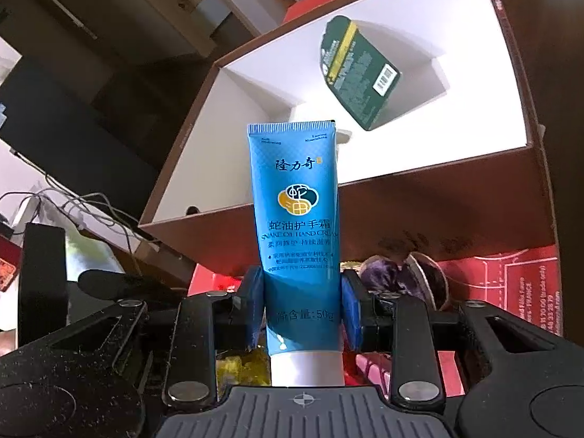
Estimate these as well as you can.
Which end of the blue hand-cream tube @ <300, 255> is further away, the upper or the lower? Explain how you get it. Ends: upper <292, 121>; lower <308, 388>
Axis, lower to upper (right, down, forward): [-0.06, -0.98, -0.21]
Result: Lower
